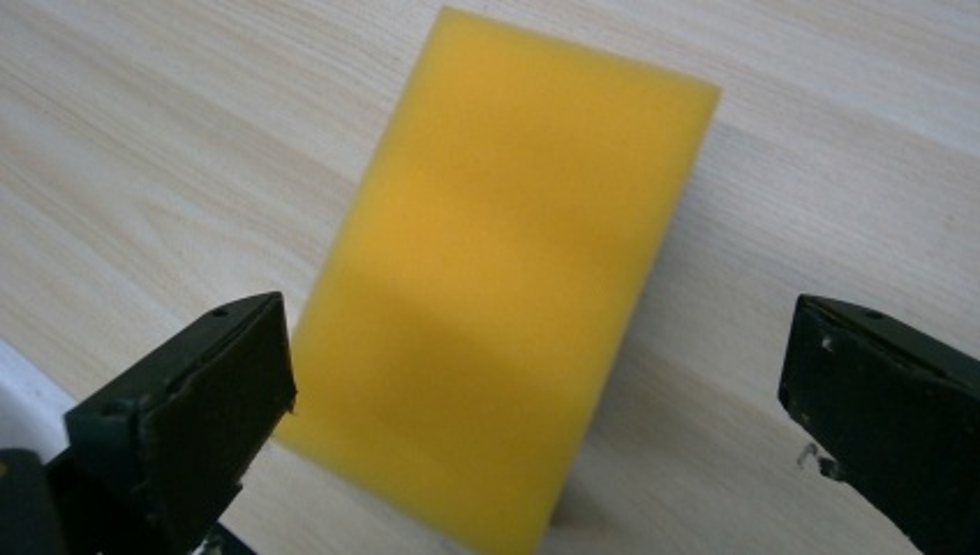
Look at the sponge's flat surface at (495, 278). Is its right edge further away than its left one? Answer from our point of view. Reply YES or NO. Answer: NO
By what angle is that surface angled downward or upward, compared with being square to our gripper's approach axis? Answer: 25° up
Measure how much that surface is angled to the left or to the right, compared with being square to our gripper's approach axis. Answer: 14° left
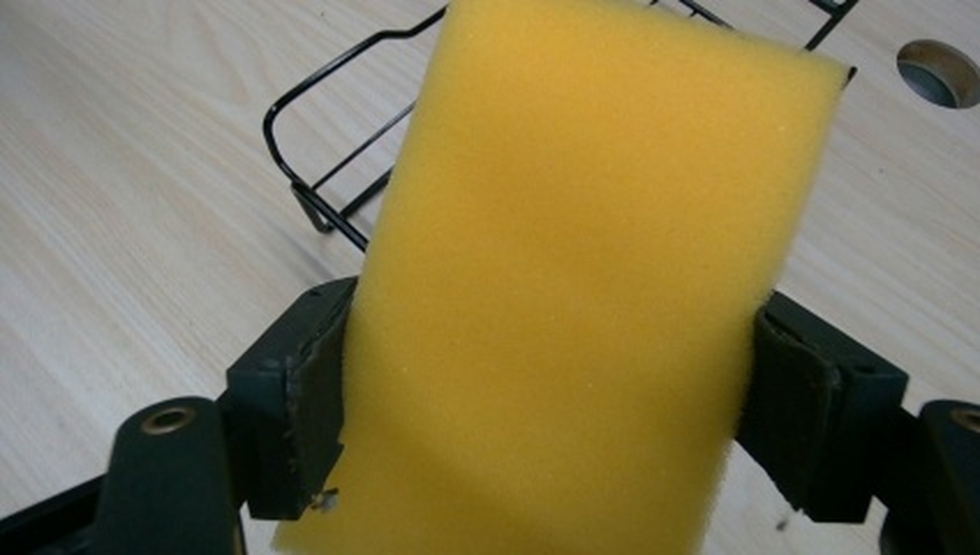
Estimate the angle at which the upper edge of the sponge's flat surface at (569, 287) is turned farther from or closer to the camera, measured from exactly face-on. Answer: 4° closer
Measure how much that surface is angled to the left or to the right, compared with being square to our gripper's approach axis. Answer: 3° left
